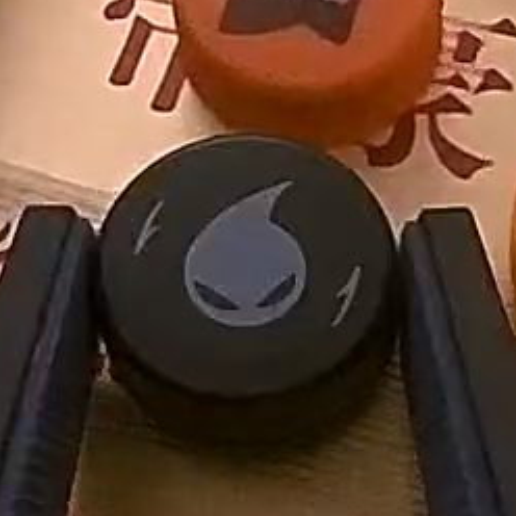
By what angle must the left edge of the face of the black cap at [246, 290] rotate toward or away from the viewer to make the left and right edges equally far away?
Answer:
turn it 4° toward the viewer
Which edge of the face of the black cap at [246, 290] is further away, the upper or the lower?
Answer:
the upper edge
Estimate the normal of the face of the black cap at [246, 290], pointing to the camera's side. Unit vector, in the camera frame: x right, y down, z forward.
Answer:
x=-0.05, y=-0.39, z=-0.92
